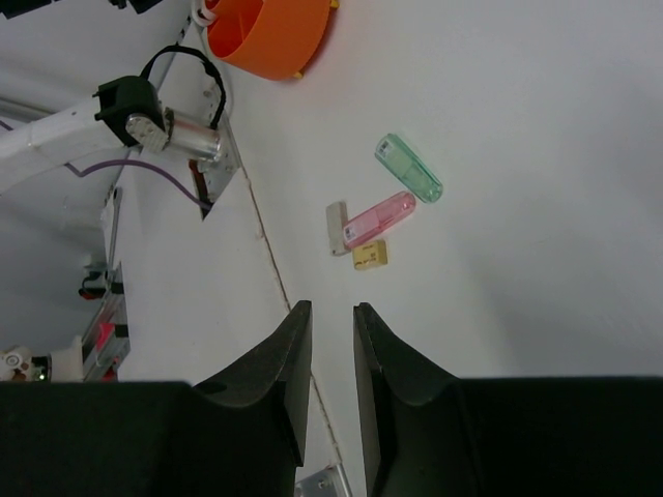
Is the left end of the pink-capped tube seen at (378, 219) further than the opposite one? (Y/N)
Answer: Y
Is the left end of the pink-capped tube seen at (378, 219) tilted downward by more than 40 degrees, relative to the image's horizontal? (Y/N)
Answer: N
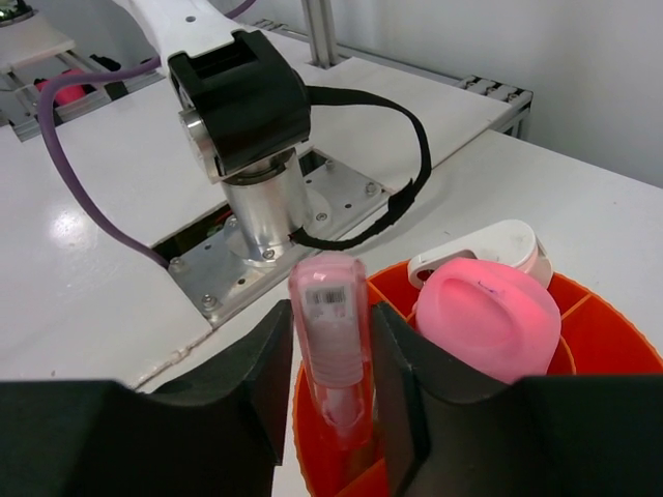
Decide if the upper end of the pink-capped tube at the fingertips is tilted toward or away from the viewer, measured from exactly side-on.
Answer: toward the viewer
